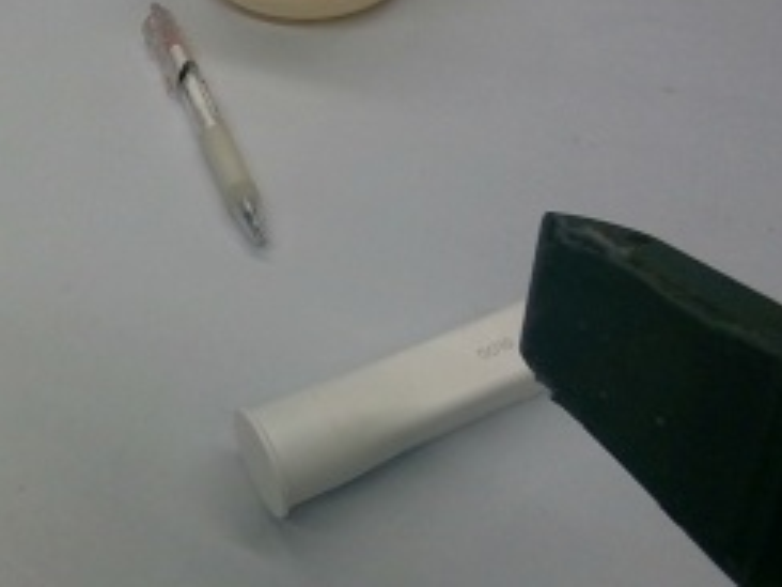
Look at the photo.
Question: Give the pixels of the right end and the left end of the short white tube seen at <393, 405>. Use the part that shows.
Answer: <545, 331> and <250, 472>

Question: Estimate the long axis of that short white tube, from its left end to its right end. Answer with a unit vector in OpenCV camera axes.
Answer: x=0.81, y=-0.38, z=0.46

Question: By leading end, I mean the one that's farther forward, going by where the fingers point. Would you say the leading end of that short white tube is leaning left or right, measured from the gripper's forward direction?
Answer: right

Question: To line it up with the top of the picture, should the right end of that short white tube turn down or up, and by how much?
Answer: turn it 26 degrees down

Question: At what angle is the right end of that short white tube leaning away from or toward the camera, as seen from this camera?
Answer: 24 degrees away from the camera

